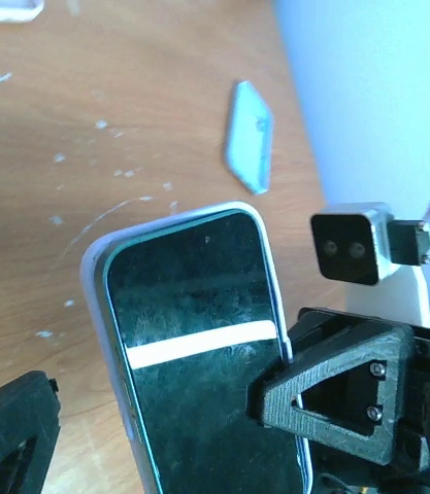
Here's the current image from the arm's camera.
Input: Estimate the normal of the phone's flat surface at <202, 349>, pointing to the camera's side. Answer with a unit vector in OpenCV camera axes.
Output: [0.58, 0.01, -0.81]
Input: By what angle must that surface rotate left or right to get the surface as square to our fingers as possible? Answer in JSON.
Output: {"turn": "left", "degrees": 42}
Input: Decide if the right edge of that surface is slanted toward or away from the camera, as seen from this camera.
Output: away
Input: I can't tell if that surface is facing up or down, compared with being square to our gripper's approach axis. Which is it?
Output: up
